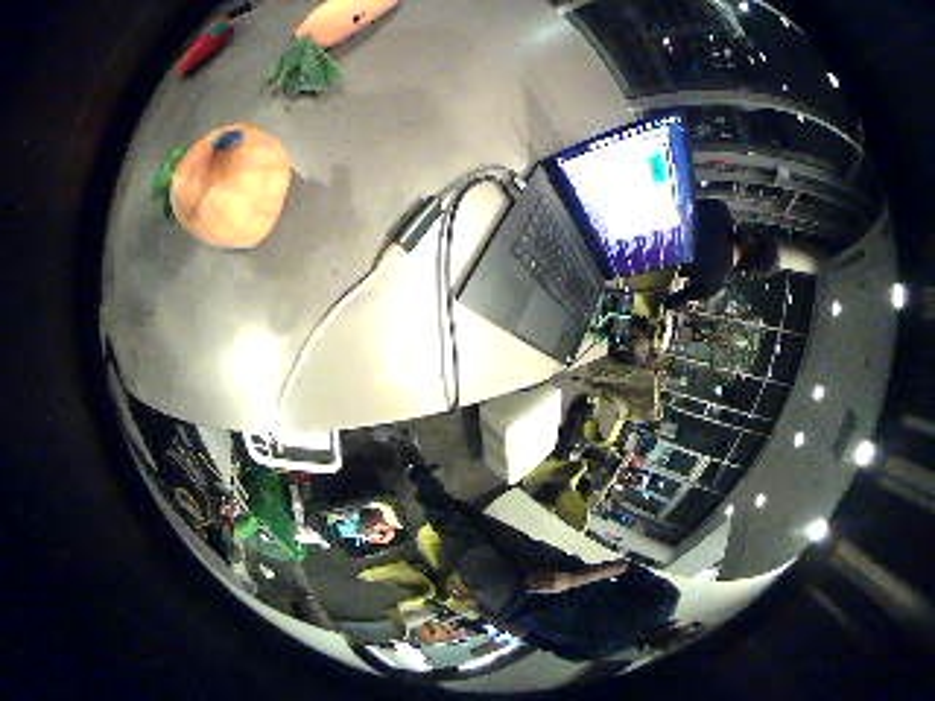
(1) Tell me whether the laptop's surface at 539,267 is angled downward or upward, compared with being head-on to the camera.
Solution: downward
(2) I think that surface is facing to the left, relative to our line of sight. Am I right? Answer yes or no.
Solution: no
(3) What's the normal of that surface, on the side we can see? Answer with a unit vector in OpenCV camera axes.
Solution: x=0.55, y=0.37, z=-0.75
